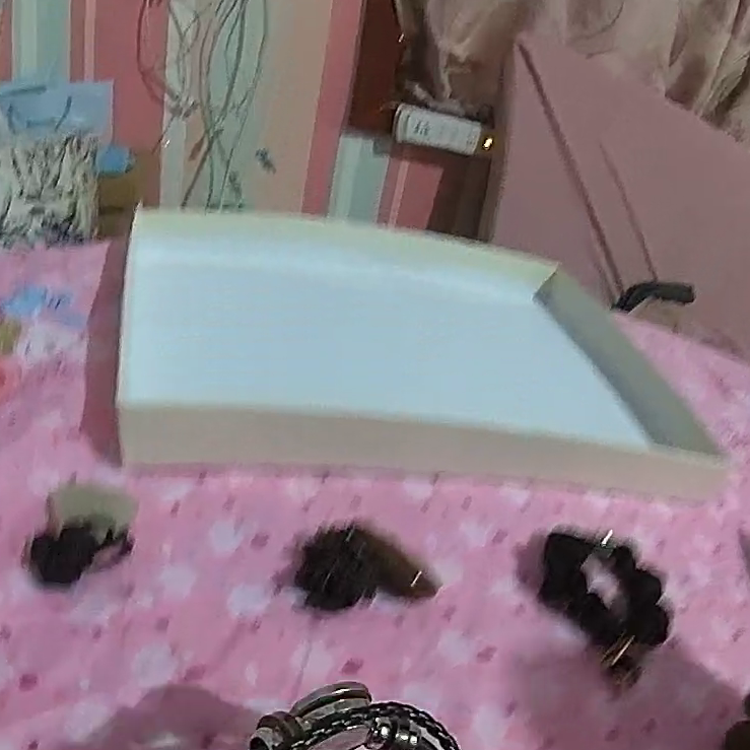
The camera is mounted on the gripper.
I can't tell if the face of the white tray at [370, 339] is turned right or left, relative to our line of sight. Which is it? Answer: right
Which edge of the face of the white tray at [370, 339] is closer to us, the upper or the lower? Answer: the lower edge
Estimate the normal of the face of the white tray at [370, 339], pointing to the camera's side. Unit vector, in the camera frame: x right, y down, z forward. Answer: [0.25, -0.82, -0.52]
